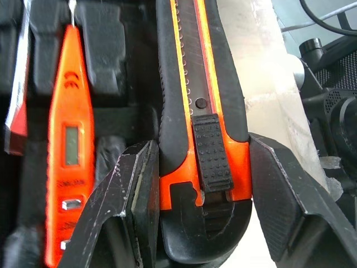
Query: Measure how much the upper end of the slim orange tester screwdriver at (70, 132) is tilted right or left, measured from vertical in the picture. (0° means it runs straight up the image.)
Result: 2 deg right
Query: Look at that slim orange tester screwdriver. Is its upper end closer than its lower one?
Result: No
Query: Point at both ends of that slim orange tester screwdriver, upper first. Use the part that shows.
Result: (76, 1) and (65, 265)
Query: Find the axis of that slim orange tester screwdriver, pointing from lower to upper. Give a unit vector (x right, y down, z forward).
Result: (-0.11, -0.94, 0.31)
